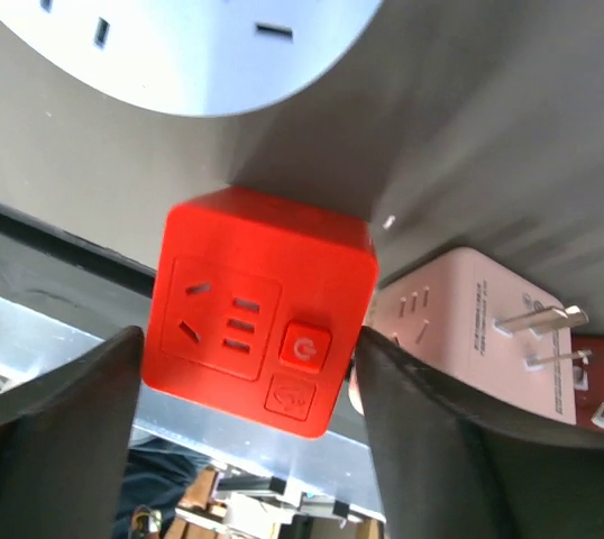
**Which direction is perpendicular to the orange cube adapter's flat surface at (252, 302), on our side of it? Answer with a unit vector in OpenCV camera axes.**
(-0.10, 0.23, -0.97)

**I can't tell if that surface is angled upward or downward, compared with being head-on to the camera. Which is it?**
down

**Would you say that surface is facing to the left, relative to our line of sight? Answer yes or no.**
yes

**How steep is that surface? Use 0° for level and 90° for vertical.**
43°

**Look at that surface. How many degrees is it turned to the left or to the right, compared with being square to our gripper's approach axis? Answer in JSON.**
{"direction": "left", "degrees": 14}

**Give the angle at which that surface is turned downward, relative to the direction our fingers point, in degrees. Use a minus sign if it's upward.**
-36

